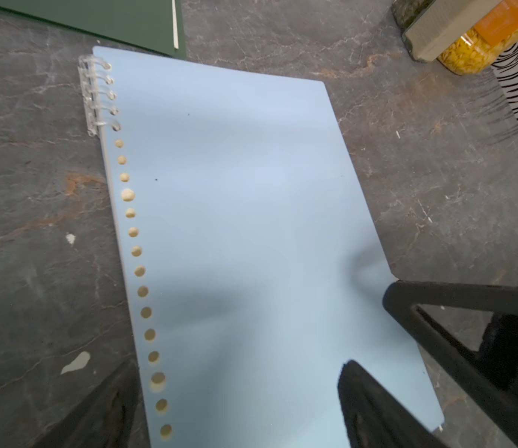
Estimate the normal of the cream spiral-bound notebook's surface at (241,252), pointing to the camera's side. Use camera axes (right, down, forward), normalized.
x=0.45, y=-0.31, z=-0.84
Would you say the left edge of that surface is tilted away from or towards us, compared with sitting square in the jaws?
towards
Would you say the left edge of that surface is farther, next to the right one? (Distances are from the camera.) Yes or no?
no
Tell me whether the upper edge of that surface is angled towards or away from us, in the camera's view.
away
